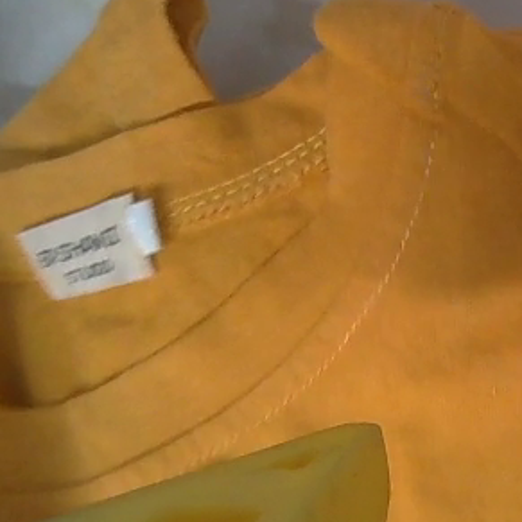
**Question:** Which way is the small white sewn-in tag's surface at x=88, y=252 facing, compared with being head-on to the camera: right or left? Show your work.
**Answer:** Normal (right, down, forward): x=-0.65, y=0.28, z=-0.71
Result: left

